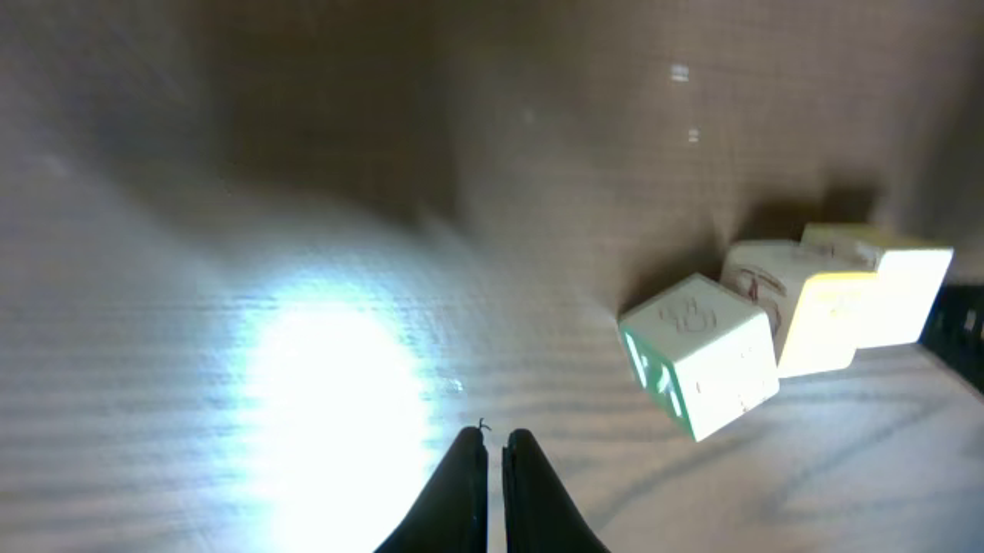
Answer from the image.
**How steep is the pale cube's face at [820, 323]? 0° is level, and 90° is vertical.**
1 degree.

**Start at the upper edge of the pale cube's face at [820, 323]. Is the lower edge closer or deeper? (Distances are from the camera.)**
Deeper.

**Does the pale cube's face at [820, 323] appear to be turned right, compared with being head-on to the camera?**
Yes.

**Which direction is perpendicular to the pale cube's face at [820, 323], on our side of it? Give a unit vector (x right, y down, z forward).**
(0.31, 0.34, -0.89)

